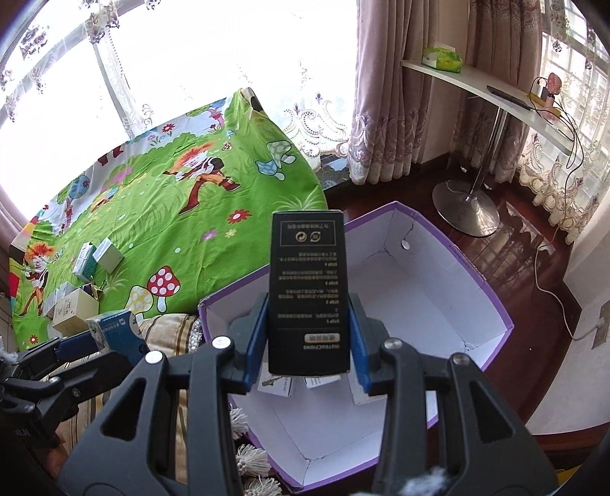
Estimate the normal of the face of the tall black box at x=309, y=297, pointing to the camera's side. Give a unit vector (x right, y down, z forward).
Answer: (-0.04, -0.29, -0.96)
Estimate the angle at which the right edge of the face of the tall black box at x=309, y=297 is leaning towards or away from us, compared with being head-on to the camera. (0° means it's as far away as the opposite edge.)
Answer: towards us by 1 degree
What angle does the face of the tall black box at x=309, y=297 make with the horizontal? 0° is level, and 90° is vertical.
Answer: 19 degrees
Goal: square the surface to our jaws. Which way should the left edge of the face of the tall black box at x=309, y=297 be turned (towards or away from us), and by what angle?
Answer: turn it towards us by 1 degree
